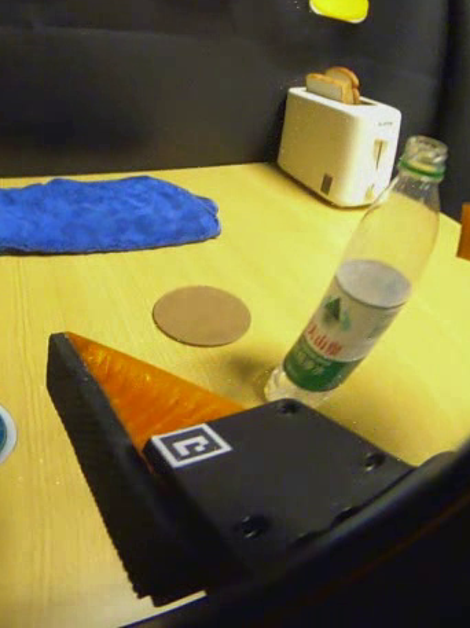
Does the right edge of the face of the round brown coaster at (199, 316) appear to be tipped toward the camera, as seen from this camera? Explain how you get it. Normal (right, down, forward): (0.26, -0.72, -0.64)
Result: no
